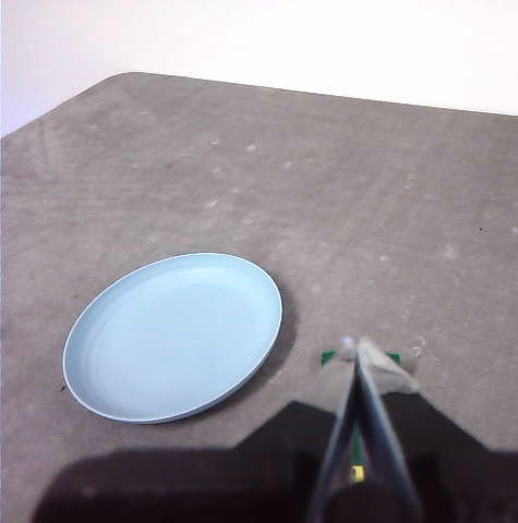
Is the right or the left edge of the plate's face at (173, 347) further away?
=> The left edge.
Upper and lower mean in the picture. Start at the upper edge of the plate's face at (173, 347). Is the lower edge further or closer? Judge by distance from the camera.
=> Closer.
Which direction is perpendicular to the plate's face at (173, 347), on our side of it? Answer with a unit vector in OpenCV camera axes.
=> [-0.17, -0.72, -0.67]
